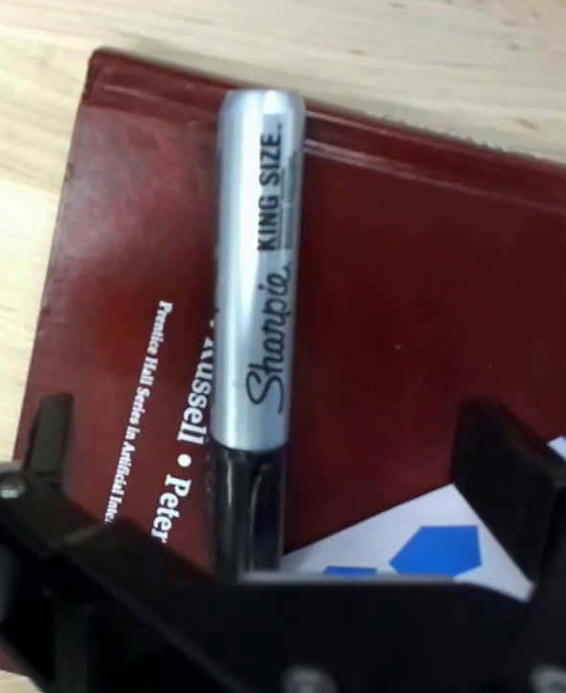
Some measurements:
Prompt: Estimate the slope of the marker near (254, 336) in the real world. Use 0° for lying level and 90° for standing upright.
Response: 0 deg

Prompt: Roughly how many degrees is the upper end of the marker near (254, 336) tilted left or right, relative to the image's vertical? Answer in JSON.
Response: {"direction": "right", "degrees": 2}

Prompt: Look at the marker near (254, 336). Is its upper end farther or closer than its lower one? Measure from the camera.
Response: closer

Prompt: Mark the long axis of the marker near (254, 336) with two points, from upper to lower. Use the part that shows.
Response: (263, 89) and (245, 580)

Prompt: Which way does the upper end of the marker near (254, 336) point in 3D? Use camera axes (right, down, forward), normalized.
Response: x=0.05, y=-0.95, z=-0.30

